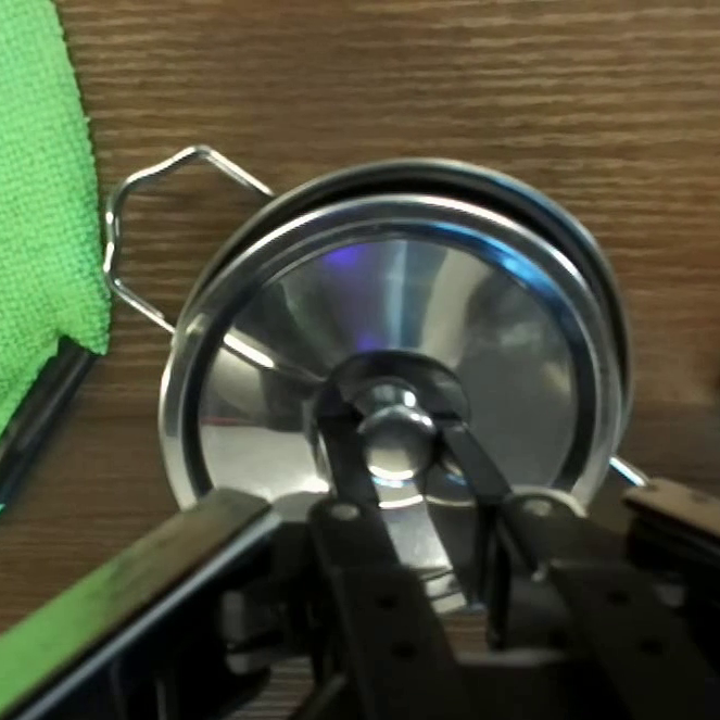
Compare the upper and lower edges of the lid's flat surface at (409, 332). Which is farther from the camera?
lower

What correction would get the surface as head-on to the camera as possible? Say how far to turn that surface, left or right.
turn it left by 7°

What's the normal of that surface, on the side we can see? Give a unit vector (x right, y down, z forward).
(0.06, 0.38, -0.92)

